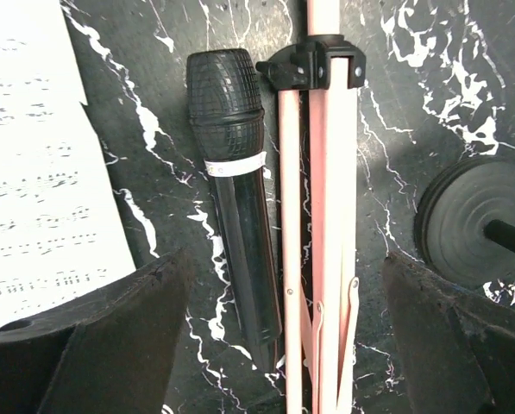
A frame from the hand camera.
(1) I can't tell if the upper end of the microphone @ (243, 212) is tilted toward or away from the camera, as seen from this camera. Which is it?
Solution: toward
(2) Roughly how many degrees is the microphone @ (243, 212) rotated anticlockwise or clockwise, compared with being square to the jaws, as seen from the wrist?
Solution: 7 degrees anticlockwise
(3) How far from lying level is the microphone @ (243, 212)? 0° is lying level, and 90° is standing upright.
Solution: 3 degrees
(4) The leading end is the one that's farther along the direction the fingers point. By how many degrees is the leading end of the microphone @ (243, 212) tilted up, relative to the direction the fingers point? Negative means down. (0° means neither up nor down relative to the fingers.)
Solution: 62
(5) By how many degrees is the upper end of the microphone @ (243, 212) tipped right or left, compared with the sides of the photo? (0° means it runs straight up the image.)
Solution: 9 degrees left
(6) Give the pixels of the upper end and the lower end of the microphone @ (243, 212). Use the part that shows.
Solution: (217, 50) and (269, 372)
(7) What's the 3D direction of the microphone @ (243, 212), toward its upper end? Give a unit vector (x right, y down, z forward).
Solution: [-0.13, -0.93, -0.35]
